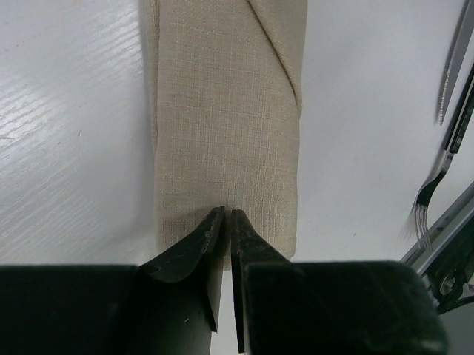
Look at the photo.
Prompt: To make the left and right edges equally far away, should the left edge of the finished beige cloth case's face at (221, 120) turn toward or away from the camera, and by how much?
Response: turn it 4 degrees away from the camera

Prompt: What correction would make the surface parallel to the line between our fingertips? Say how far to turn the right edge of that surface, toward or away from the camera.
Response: turn it 7 degrees toward the camera

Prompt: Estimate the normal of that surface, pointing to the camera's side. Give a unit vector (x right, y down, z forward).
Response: [0.11, 0.07, -0.99]

